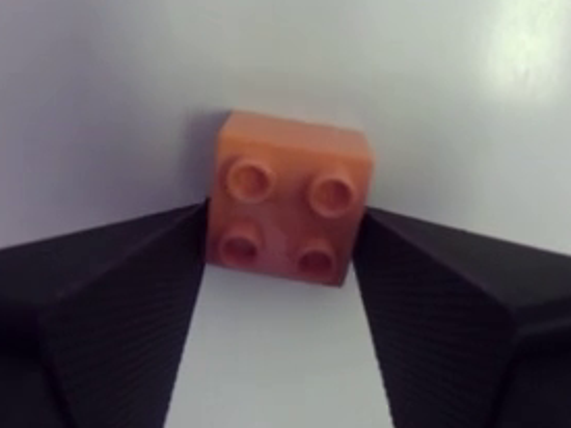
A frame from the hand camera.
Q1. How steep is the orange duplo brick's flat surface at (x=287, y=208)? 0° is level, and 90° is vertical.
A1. 1°.

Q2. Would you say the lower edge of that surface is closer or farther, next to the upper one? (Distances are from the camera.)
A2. Farther.

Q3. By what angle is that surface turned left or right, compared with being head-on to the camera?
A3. Left by 2°.

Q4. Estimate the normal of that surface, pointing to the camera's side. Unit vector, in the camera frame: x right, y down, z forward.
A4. [-0.04, 0.47, -0.88]

